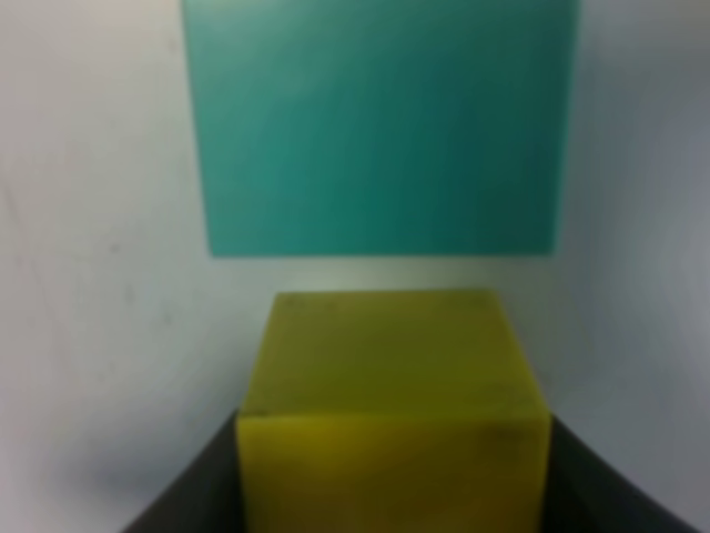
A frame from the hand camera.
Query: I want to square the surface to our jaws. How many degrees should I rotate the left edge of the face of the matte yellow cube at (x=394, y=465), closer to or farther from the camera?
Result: Turn it closer to the camera by 3°.
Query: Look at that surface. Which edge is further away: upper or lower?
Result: Lower.
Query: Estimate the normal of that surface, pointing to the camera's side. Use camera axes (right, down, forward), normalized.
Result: (-0.02, 0.30, -0.95)
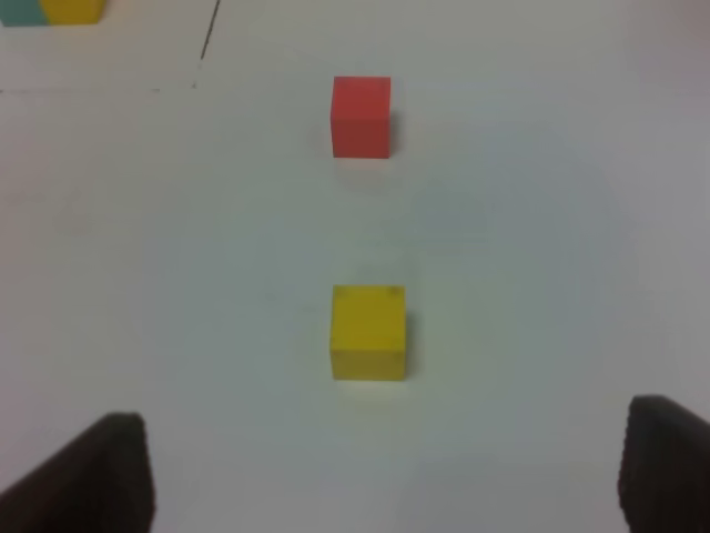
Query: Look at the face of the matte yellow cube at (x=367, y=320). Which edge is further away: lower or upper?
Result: Upper.
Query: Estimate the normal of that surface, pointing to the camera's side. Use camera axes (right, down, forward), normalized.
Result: (-0.03, -0.54, -0.84)
